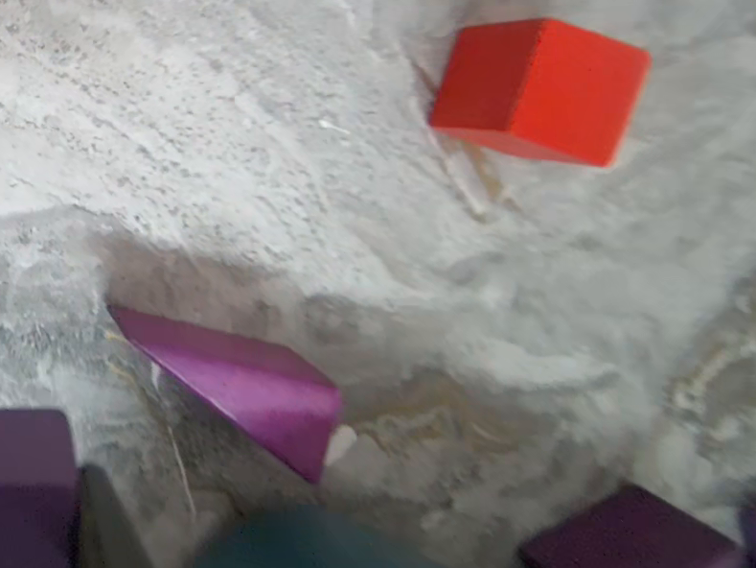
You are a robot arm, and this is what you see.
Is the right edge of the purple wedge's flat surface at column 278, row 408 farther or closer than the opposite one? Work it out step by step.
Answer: Normal (right, down, forward): [0.51, 0.26, -0.82]
Result: Farther.
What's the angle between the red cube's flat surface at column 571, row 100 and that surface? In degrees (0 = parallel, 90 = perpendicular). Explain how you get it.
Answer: Normal (right, down, forward): [0.51, 0.24, -0.83]
Other normal: [0.51, 0.26, -0.82]
Result: 1 deg.
